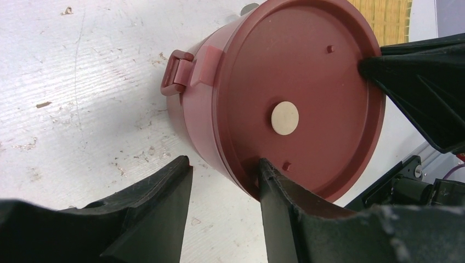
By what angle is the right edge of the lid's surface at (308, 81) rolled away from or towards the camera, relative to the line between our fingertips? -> 27 degrees away from the camera
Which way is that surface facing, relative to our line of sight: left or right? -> right
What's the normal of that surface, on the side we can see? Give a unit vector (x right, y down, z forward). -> (0.44, 0.12, -0.89)
